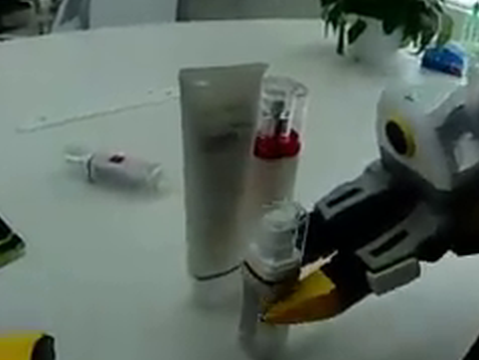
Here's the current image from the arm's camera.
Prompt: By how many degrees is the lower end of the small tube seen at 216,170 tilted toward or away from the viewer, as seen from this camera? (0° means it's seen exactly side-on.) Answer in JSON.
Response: {"direction": "away", "degrees": 29}

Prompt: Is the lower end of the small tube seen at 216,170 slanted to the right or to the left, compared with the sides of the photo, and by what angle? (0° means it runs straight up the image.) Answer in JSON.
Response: {"direction": "left", "degrees": 2}

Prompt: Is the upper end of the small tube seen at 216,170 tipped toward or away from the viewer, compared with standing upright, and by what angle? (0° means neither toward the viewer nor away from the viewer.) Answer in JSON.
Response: {"direction": "away", "degrees": 3}

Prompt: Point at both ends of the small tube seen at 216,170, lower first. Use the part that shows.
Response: 214,279 and 222,62

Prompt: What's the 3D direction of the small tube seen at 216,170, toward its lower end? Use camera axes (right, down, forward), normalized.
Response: x=-0.06, y=0.88, z=0.47

